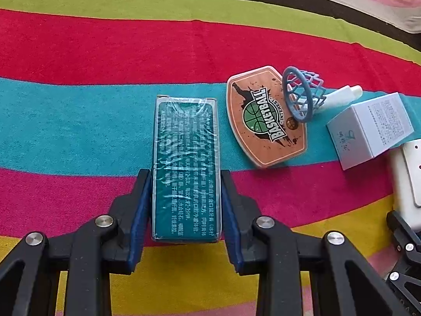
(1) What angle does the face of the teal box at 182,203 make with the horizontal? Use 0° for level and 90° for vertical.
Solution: 4°.
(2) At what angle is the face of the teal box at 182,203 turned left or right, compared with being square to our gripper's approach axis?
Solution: 3° right.
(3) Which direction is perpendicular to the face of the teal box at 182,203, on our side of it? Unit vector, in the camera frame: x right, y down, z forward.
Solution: x=0.16, y=-0.29, z=-0.94
